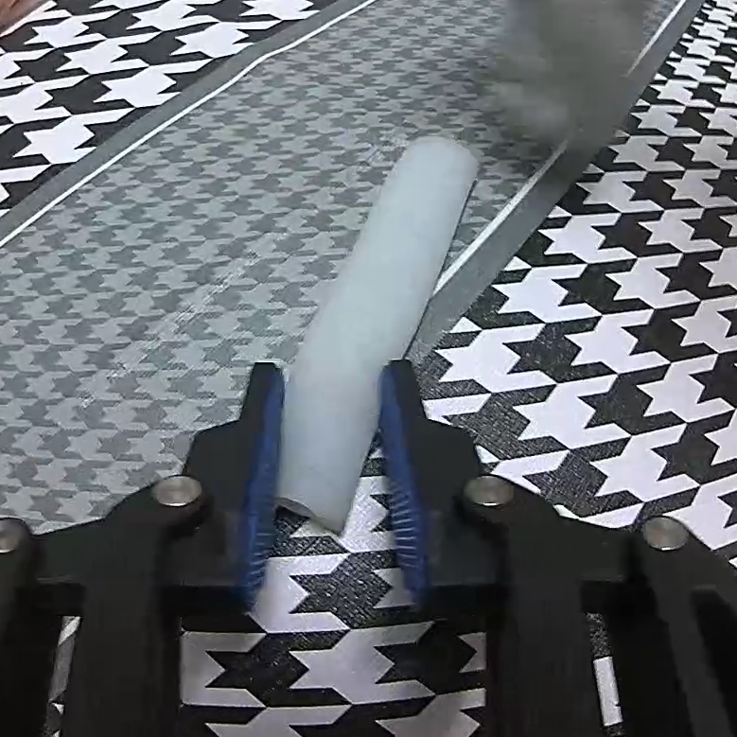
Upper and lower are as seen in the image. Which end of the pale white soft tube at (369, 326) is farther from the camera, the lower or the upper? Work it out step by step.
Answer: Ends: upper (448, 138); lower (284, 510)
Axis, lower to upper (right, down, forward): (0.36, -0.84, 0.40)
Result: the upper end
